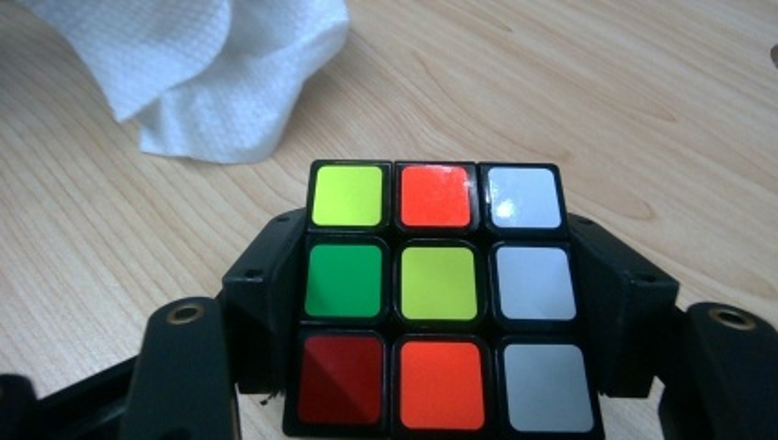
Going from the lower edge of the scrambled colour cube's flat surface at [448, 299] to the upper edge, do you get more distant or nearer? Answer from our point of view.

More distant.

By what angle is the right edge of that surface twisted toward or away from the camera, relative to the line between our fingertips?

2° toward.

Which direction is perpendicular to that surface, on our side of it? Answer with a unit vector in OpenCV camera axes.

(-0.02, -0.42, -0.91)

